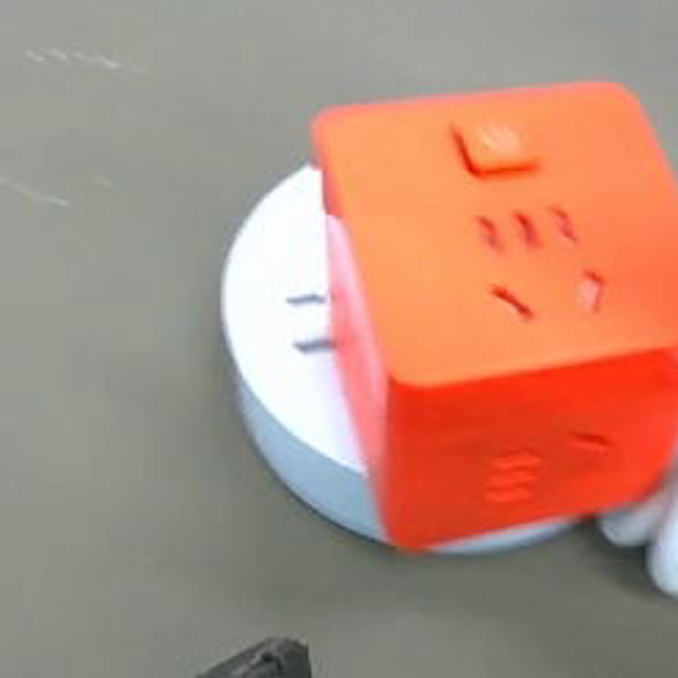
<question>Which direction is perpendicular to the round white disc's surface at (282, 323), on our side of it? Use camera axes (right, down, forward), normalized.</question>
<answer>[-0.07, -0.57, -0.82]</answer>
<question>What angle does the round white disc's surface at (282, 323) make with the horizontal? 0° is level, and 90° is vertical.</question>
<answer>3°.</answer>
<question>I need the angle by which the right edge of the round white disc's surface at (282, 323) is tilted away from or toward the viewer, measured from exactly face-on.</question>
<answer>8° toward the viewer.</answer>
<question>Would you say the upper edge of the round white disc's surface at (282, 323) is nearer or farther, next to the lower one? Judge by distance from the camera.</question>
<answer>Farther.</answer>
